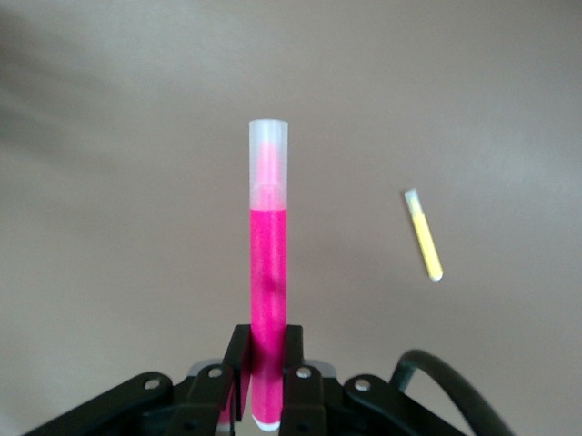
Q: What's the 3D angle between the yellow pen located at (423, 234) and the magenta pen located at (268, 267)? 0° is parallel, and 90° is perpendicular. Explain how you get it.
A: Ends: upper (409, 189); lower (438, 281)
Axis, lower to upper (right, down, forward): x=-0.37, y=-0.90, z=-0.24
Other ends: upper (269, 119); lower (268, 431)
Other axis, lower to upper: x=0.00, y=-1.00, z=-0.03
Result: 26°.
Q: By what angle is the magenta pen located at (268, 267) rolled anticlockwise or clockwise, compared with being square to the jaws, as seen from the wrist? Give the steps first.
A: Ends: upper (269, 119); lower (268, 431)
Axis, lower to upper (right, down, forward): x=0.00, y=-1.00, z=-0.03
Fingers: x=0.00, y=-0.11, z=0.99
Result: Clockwise by 1°.
